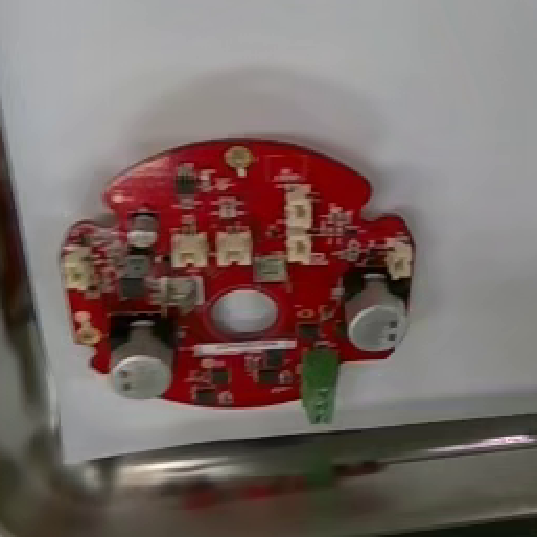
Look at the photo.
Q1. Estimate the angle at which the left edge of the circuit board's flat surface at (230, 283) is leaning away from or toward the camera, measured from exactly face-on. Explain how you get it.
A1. Normal (right, down, forward): (0.06, 0.61, -0.79)
Result: 2 degrees toward

